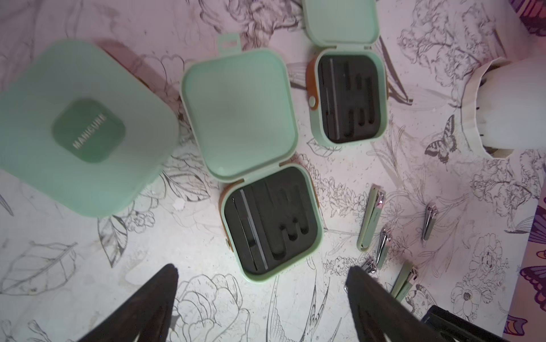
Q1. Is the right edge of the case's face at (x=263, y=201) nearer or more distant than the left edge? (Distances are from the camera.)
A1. more distant

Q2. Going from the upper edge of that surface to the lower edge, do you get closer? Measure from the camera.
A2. no

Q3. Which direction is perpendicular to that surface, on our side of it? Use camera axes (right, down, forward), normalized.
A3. x=0.39, y=0.09, z=-0.92

